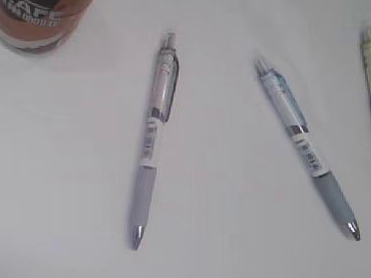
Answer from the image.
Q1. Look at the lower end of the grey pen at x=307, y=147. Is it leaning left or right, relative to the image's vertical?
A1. right

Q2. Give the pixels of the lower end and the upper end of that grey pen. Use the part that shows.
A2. x=356, y=241 and x=261, y=57

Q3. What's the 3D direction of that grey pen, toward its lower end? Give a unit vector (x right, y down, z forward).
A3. (0.46, 0.89, 0.05)

